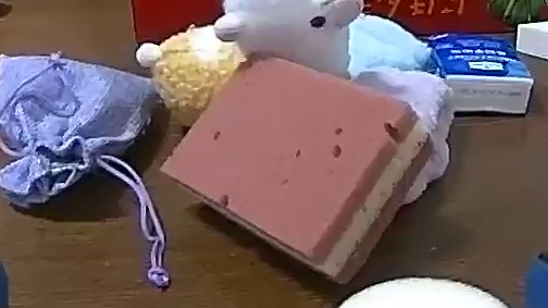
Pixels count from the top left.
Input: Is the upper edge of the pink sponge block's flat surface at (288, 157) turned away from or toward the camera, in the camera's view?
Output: Away.
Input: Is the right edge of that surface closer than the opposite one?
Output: Yes.
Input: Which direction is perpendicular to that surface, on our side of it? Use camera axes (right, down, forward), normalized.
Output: (-0.51, -0.51, -0.69)
